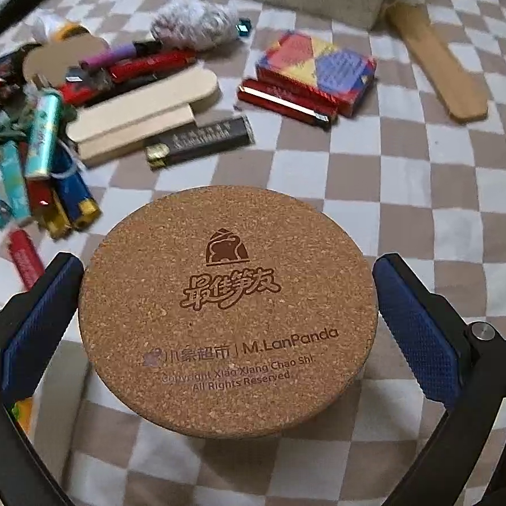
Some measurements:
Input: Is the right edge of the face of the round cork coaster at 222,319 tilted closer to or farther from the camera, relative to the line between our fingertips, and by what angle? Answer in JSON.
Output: {"direction": "closer", "degrees": 2}
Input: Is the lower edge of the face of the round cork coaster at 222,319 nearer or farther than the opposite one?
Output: nearer
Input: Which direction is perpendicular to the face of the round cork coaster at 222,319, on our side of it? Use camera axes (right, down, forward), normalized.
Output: [0.03, -0.47, -0.88]
